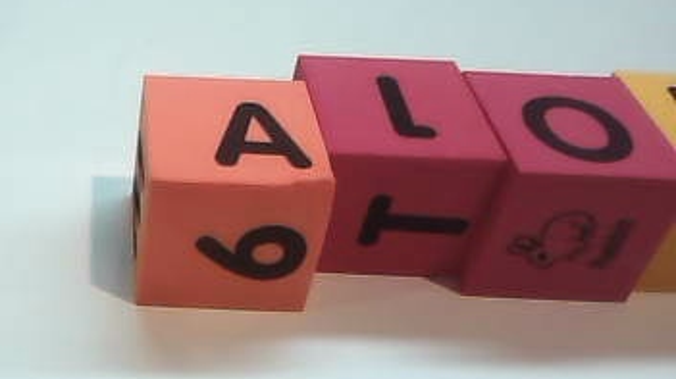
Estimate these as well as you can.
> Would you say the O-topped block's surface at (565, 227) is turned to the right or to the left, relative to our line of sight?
Right
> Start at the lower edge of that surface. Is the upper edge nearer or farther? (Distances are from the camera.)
Nearer
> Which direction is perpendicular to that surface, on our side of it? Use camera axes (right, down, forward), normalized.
(0.18, 0.64, -0.75)
